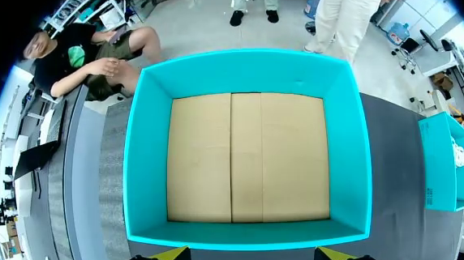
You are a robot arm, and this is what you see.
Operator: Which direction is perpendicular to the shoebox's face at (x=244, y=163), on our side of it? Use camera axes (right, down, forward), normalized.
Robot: [-0.11, -0.32, -0.94]
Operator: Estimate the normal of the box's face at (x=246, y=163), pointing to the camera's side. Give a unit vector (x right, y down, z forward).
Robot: [-0.11, -0.32, -0.94]
